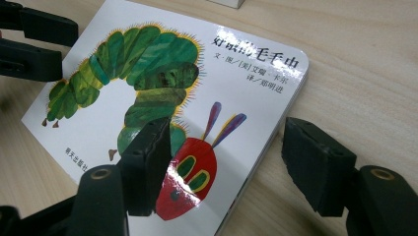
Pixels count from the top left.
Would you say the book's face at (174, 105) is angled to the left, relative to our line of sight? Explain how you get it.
Normal (right, down, forward): (-0.34, -0.29, -0.89)
Result: Yes

